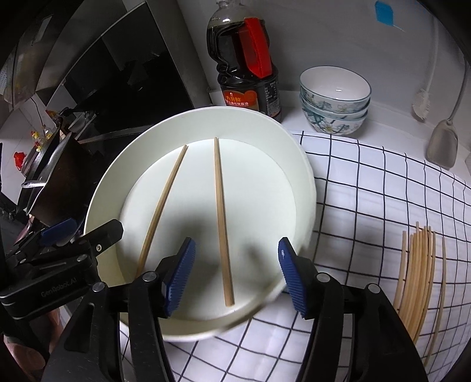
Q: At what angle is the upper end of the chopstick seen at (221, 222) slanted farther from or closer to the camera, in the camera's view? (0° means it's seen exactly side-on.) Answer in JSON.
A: {"direction": "farther", "degrees": 30}
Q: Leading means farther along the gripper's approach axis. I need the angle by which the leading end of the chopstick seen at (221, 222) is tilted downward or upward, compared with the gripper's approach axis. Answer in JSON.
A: {"direction": "up", "degrees": 45}
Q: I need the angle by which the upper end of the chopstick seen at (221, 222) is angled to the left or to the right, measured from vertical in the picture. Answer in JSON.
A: {"direction": "left", "degrees": 5}
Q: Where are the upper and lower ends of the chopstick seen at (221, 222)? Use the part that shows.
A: (216, 137) and (229, 306)
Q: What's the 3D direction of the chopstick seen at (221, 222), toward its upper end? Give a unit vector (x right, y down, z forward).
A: x=-0.10, y=-0.83, z=0.55
